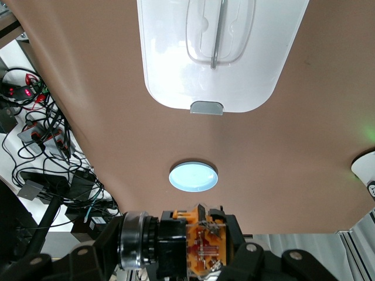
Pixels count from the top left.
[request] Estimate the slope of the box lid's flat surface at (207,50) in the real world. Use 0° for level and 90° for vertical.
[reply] 2°
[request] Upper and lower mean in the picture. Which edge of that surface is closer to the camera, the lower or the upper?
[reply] The upper edge
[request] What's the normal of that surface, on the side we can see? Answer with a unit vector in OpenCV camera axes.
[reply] [-0.05, 0.70, -0.71]
